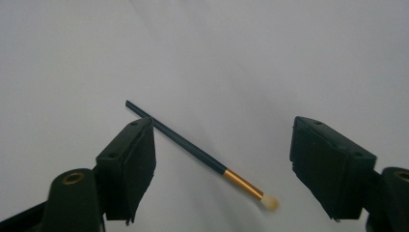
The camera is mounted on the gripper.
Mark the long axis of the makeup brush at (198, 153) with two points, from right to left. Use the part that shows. (276, 208) and (126, 102)
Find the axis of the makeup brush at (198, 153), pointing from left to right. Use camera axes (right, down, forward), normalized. (0.82, 0.53, -0.22)
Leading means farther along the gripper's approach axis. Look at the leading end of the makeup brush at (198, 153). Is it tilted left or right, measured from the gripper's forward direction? left
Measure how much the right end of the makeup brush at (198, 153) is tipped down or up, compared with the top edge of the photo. down by 35°
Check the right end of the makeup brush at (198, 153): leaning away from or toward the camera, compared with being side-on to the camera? toward
